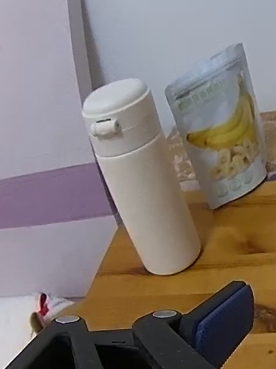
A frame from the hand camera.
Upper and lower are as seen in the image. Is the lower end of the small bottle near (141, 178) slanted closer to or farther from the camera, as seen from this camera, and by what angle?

29 degrees farther from the camera

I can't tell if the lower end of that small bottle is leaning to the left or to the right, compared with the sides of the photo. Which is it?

To the right

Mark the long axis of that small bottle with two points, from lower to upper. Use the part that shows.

(178, 271) and (111, 82)

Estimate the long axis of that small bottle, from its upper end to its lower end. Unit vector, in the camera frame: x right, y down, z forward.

(0.32, 0.82, 0.47)

